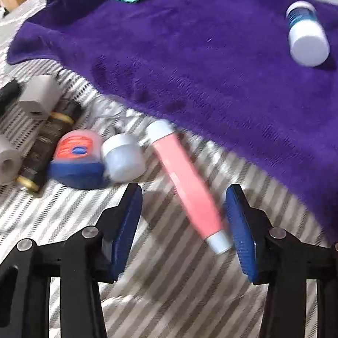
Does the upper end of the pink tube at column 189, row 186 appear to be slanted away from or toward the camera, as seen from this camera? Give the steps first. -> Ends: upper column 155, row 119; lower column 224, row 252
Axis, lower to upper (right, down, forward): (-0.42, -0.86, 0.30)
Result: away
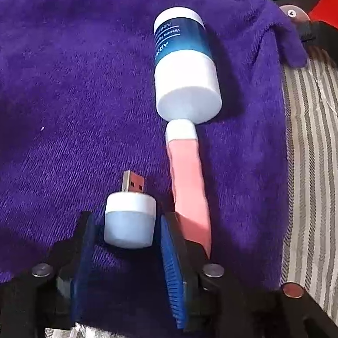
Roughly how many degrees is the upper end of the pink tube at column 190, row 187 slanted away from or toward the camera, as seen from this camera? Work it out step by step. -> Ends: upper column 178, row 120; lower column 199, row 255
Axis, lower to upper (right, down, forward): (-0.12, -0.90, 0.42)
Result: 22° away
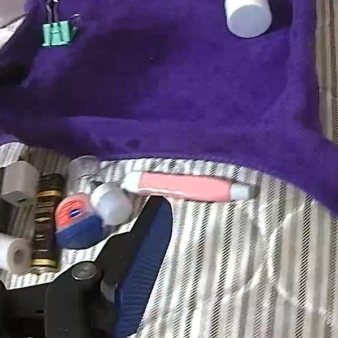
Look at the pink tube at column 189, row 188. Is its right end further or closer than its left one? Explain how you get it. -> Ends: right column 255, row 194; left column 122, row 180
Axis, left to right (right, down, forward): (0.91, 0.08, -0.41)
Result: closer
